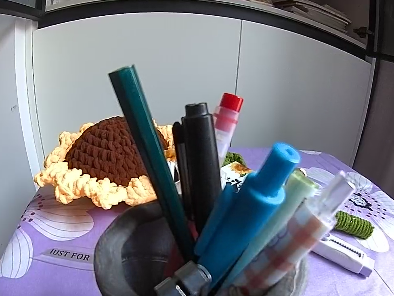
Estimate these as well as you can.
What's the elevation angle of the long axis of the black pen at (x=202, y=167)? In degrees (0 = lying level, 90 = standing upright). 78°
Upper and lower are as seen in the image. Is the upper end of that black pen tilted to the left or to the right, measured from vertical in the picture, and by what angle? 4° to the left
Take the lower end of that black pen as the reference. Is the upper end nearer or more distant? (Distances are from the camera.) nearer
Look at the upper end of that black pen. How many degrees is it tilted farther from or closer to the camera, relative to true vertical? 10° farther from the camera
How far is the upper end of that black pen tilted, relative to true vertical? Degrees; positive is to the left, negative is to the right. 8
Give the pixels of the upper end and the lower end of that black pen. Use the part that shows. (x=197, y=103) and (x=206, y=232)
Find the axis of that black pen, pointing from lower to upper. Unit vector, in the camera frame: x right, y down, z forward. x=-0.07, y=-0.99, z=-0.14
